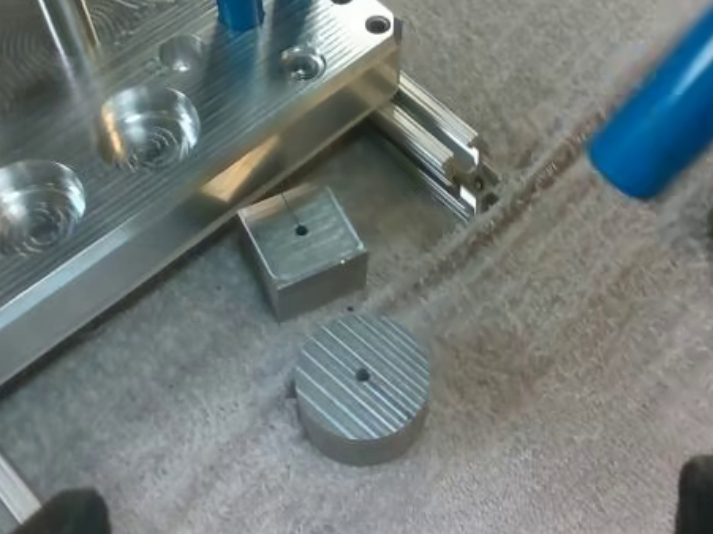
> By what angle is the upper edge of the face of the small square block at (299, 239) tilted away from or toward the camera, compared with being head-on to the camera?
away by 30 deg
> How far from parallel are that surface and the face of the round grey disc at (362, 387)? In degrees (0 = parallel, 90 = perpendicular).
0 deg
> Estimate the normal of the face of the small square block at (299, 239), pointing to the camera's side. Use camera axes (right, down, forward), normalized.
x=0.00, y=-0.48, z=-0.88
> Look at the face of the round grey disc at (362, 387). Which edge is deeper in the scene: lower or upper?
upper
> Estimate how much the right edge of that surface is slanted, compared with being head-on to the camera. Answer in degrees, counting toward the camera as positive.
-1
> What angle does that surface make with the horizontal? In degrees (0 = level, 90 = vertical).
0 deg
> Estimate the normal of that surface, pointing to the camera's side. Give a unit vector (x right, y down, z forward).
x=0.01, y=-0.48, z=-0.88
